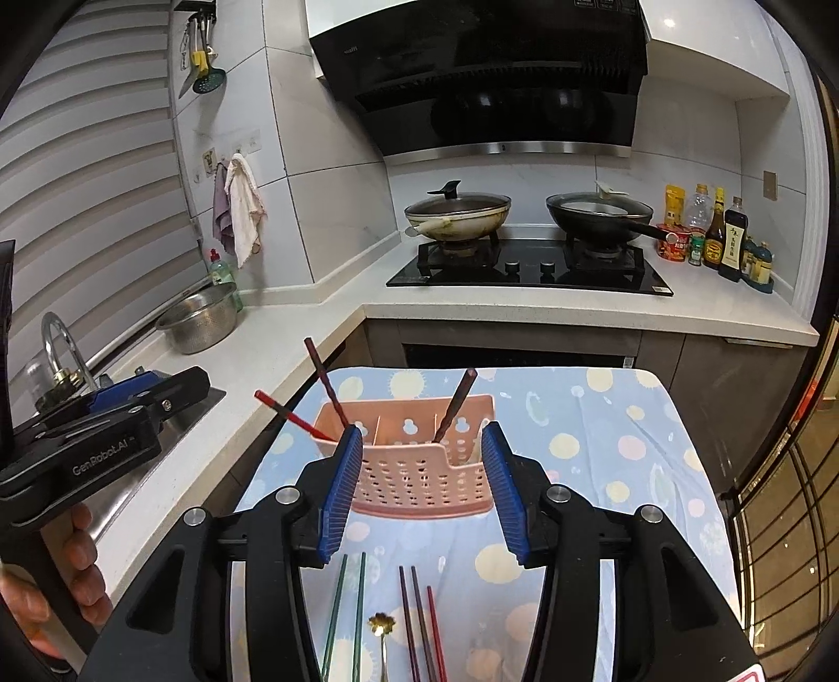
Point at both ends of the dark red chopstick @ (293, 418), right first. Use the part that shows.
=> (333, 443) and (255, 391)
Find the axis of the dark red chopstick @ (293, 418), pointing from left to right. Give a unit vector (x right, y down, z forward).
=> x=0.51, y=0.61, z=0.61
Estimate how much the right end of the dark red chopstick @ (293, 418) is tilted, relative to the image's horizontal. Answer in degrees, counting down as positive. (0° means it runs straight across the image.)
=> 34
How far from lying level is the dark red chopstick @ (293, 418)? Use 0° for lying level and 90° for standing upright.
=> 64 degrees.
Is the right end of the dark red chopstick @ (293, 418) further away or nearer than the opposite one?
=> Further away.
